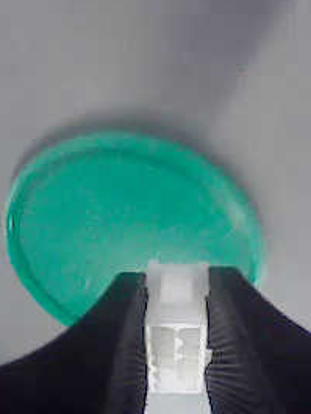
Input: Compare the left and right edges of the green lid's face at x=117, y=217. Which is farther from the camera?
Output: Left
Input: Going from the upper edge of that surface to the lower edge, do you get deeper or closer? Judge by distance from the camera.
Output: Deeper
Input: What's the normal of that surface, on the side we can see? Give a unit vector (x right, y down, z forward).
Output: (-0.16, 0.32, -0.93)
